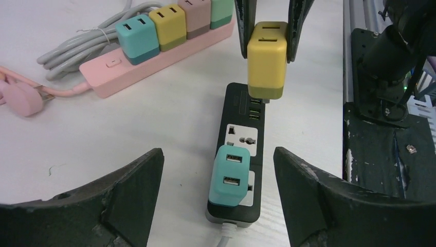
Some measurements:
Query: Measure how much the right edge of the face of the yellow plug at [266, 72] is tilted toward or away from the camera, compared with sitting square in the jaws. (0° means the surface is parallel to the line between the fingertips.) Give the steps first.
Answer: Normal (right, down, forward): x=-0.25, y=0.73, z=-0.64
Line between the fingertips: x=1.00, y=-0.01, z=-0.01
Result: 14° toward the camera.
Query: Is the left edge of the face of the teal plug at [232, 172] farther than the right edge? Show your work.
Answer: Normal (right, down, forward): x=0.10, y=-0.48, z=-0.87
Result: No.
